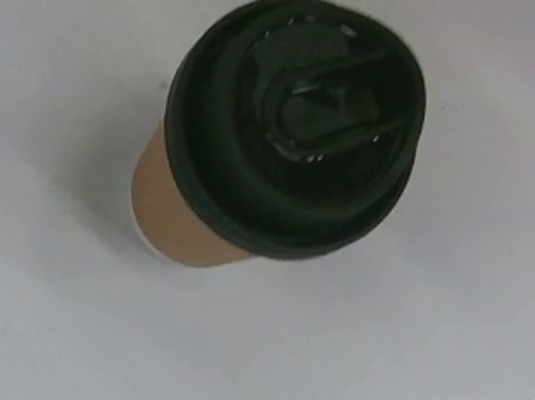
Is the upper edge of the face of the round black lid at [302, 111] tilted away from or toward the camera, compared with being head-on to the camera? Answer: away from the camera
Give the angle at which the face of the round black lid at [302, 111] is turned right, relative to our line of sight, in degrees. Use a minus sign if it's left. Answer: 31
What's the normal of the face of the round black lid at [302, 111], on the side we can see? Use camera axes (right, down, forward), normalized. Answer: x=0.46, y=-0.21, z=-0.86
